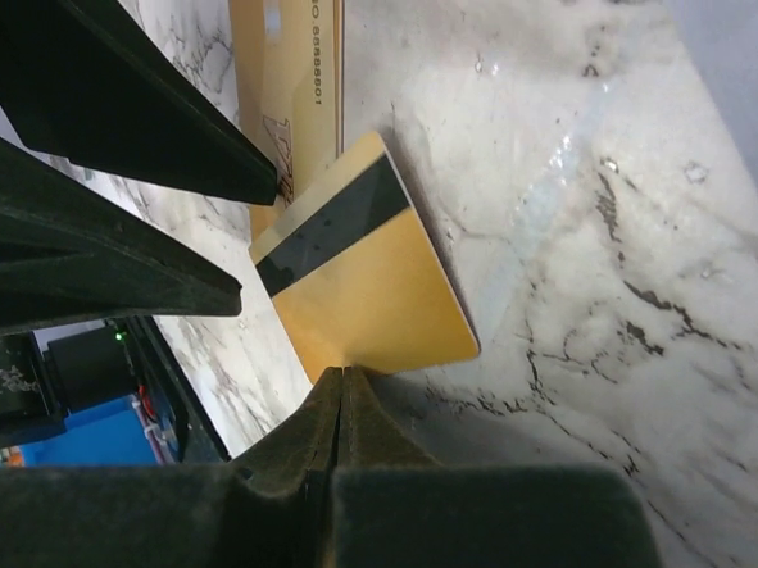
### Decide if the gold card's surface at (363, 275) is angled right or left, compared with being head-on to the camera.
left

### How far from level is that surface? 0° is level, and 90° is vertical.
4°

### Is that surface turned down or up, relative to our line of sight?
down

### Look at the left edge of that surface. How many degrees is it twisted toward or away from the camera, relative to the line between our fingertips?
49° away

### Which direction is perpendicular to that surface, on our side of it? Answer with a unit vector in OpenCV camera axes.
(-0.74, 0.30, -0.61)

